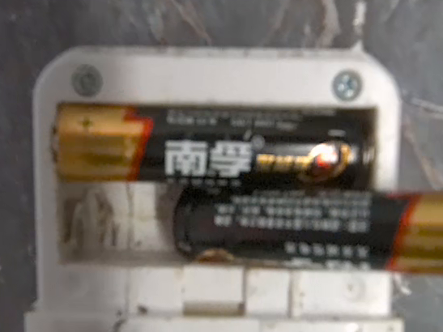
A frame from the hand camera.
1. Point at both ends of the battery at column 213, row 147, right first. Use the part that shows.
column 374, row 150 and column 54, row 144
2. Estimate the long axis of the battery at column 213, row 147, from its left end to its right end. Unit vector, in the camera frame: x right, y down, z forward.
x=1.00, y=0.02, z=0.05
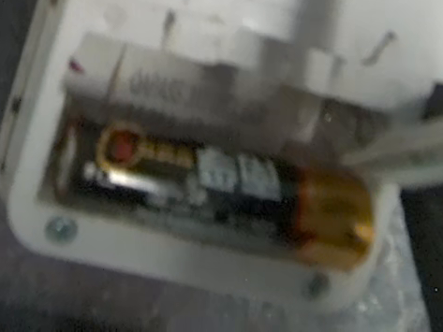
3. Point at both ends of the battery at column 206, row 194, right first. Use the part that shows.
column 375, row 238 and column 55, row 154
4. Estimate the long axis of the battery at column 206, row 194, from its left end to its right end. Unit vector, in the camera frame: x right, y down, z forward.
x=0.93, y=0.16, z=0.33
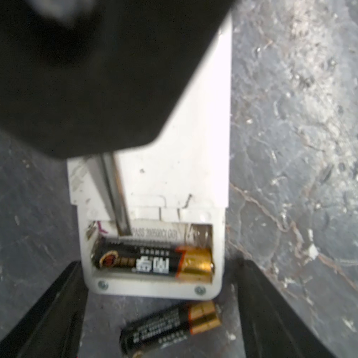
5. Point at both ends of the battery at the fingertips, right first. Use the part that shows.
column 213, row 268 and column 93, row 251
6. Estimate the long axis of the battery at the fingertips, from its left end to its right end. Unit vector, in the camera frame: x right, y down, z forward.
x=1.00, y=0.09, z=-0.02
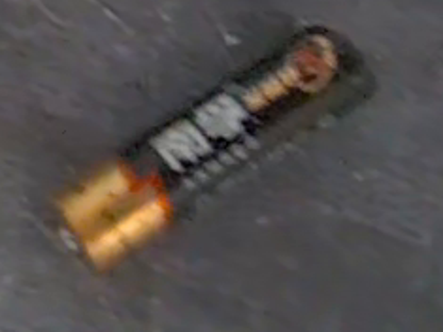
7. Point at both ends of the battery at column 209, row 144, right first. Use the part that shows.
column 356, row 48 and column 69, row 235
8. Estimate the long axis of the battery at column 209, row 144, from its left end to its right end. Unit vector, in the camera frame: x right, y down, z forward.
x=0.80, y=-0.56, z=0.20
